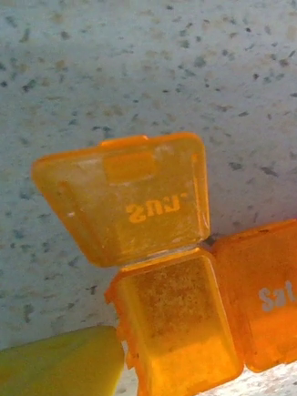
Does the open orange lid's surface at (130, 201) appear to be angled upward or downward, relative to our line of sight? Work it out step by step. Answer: Normal (right, down, forward): [0.02, 0.57, -0.82]
Result: Downward.
